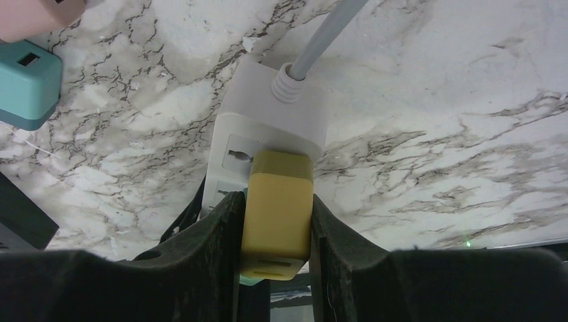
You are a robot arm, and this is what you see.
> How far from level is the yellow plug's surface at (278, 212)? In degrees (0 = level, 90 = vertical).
72 degrees
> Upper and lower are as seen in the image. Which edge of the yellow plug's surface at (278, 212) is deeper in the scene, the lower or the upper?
The upper edge
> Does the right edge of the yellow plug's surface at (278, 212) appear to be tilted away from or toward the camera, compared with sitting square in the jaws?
Away
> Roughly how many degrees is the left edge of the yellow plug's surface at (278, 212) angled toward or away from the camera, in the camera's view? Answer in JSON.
{"direction": "toward", "degrees": 7}
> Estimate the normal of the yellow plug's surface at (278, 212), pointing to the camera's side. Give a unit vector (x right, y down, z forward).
[0.14, -0.40, -0.90]
